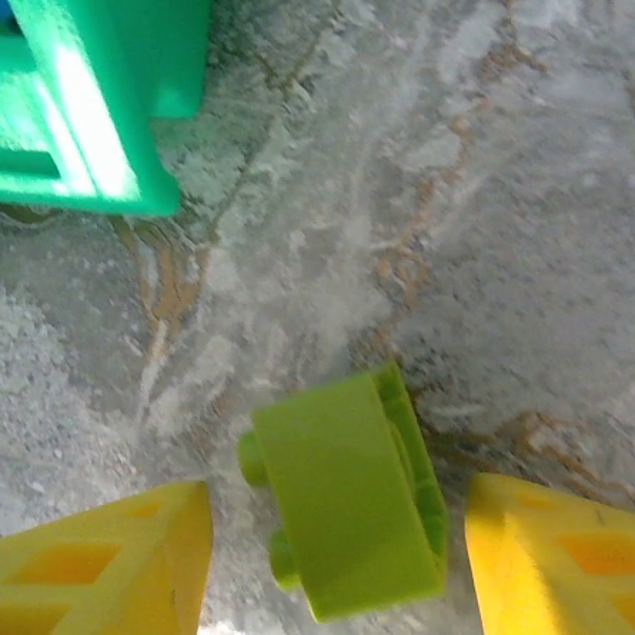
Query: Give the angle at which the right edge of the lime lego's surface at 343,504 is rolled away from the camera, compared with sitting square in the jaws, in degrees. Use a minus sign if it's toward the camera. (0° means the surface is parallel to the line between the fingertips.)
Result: -12
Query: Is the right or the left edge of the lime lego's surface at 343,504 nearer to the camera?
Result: the right edge
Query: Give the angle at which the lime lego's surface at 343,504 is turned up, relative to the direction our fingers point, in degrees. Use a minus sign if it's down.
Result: 29
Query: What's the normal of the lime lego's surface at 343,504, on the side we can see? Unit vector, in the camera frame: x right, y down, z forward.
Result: [-0.24, -0.03, -0.97]
